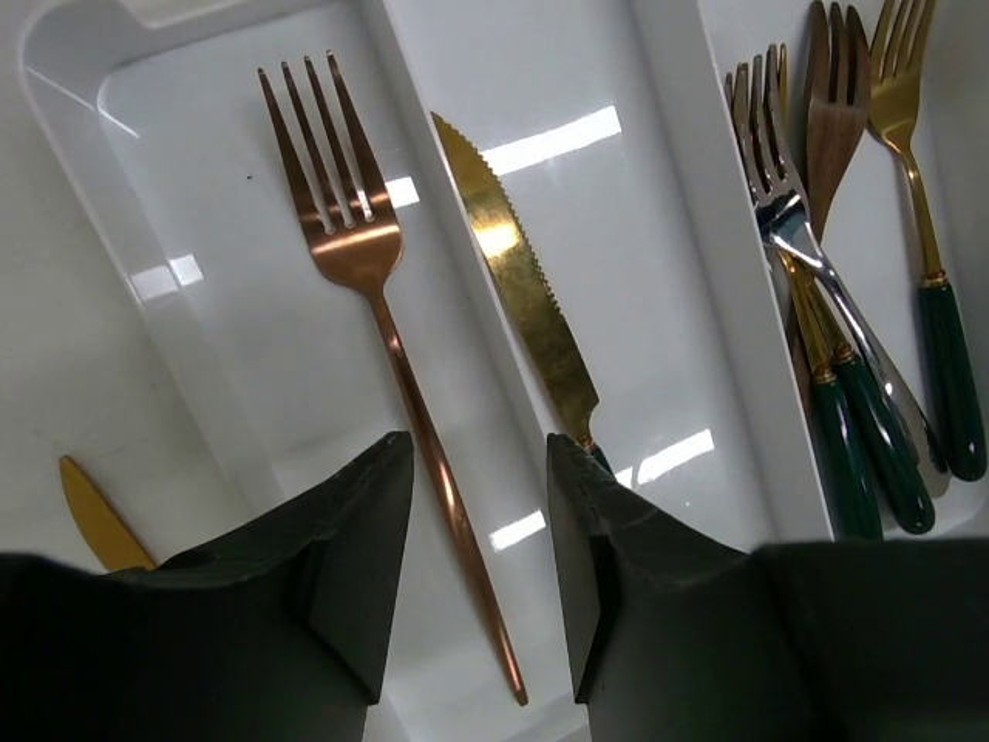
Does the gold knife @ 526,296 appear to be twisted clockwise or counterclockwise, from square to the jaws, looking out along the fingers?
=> Counterclockwise.
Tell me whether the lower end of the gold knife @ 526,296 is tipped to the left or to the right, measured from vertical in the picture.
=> To the right.
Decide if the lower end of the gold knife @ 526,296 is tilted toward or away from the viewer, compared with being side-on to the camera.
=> Away from the viewer.
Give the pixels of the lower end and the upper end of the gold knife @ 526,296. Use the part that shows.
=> 604,472 and 442,108
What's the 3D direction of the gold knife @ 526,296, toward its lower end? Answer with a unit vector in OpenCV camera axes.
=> [0.42, 0.88, 0.22]
